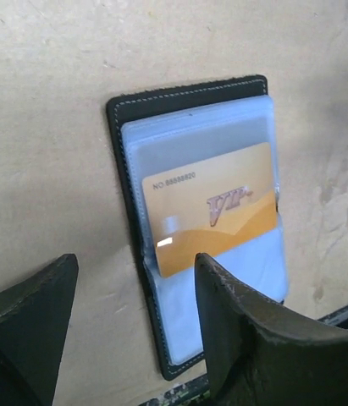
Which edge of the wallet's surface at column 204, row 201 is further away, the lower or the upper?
lower
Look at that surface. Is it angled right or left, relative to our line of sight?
right
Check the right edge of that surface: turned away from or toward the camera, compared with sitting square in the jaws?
away
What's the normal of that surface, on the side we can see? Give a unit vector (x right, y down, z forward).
[0.54, 0.16, -0.83]
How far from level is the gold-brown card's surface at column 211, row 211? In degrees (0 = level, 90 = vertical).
1°
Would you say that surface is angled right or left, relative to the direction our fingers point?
right
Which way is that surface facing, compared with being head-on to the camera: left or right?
right
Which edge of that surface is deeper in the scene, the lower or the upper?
lower
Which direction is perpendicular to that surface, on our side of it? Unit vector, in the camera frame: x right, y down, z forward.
[0.54, 0.15, -0.83]
